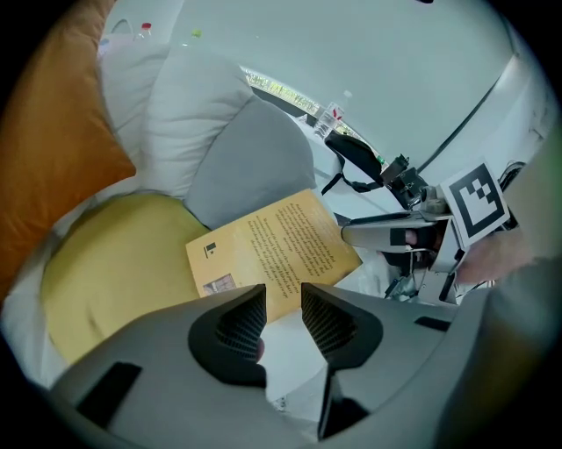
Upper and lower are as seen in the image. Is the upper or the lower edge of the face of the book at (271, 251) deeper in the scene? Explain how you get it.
Normal (right, down, forward): x=-0.02, y=-0.41, z=-0.91
Result: Upper

